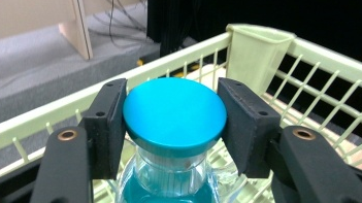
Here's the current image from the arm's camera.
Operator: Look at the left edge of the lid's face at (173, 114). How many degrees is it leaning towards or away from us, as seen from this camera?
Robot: 6 degrees towards
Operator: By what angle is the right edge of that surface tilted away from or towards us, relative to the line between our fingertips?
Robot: 1 degree away
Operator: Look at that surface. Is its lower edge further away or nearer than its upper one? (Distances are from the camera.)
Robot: nearer
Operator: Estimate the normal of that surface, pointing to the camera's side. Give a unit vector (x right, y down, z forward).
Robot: [0.09, -0.78, -0.63]
